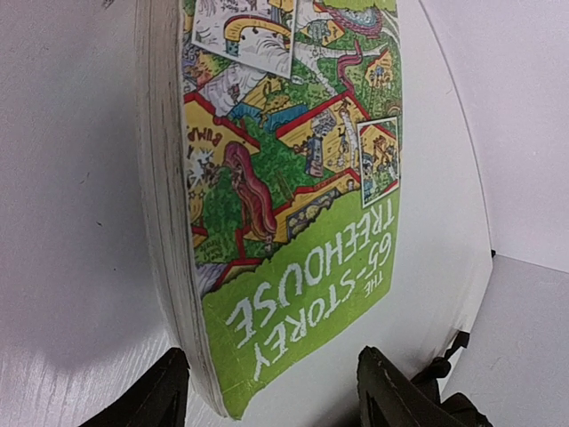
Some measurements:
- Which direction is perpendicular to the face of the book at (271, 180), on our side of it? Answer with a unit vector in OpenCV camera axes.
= [0.67, 0.15, -0.73]
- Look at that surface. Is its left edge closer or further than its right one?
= closer
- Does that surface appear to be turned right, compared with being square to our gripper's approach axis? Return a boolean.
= true
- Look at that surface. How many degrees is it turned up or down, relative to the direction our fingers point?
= up by 14°
